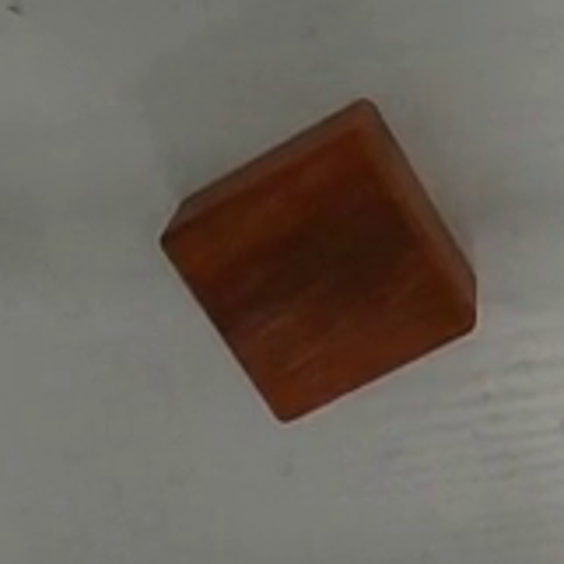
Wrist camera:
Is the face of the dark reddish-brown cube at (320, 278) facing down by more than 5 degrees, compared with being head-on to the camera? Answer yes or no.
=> yes
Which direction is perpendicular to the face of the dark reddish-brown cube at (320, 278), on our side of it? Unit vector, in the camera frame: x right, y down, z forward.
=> [-0.10, 0.34, -0.94]
